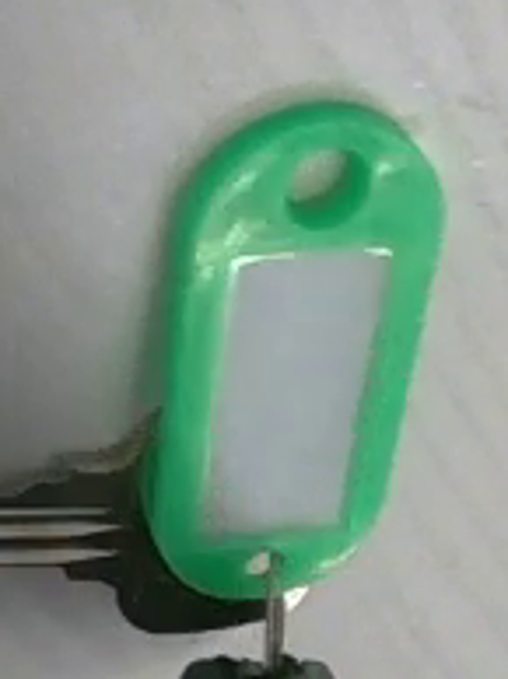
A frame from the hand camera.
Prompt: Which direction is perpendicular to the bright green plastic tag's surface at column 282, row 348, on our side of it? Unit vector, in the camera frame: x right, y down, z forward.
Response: x=0.31, y=0.60, z=-0.74

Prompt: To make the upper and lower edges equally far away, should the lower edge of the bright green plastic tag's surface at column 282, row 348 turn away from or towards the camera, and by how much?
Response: turn it towards the camera by 39°

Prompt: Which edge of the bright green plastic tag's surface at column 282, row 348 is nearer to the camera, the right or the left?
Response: left

